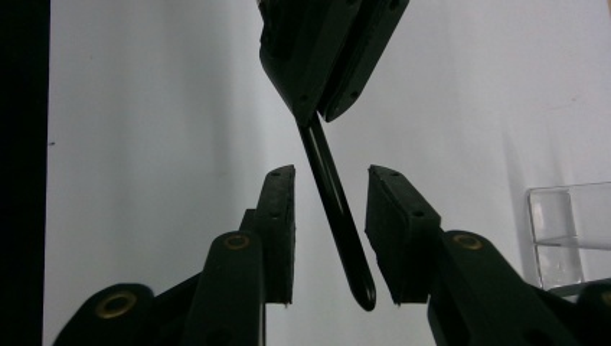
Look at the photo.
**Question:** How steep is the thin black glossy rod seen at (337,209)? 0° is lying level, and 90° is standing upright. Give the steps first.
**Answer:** Ends: upper (306,117); lower (370,310)
Axis, lower to upper (right, down, forward): (-0.30, -0.94, 0.17)
Up: (0.39, -0.14, -0.91)
Result: 8 deg

